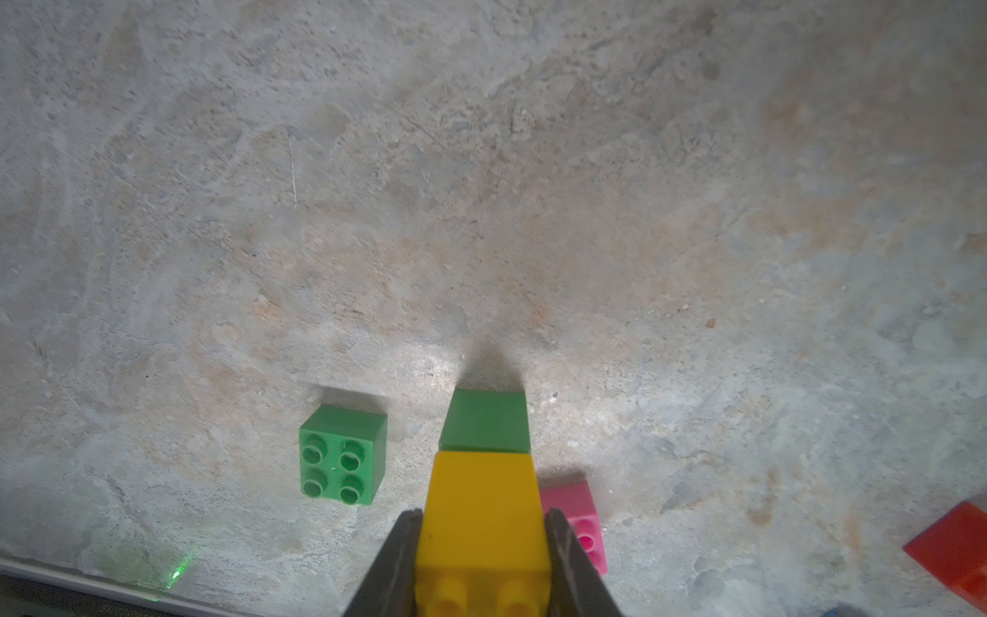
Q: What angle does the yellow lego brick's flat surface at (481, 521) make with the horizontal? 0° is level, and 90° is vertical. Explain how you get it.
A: Normal (right, down, forward): x=0.04, y=-0.95, z=-0.31
Up: x=-0.05, y=0.26, z=-0.96
Result: 87°
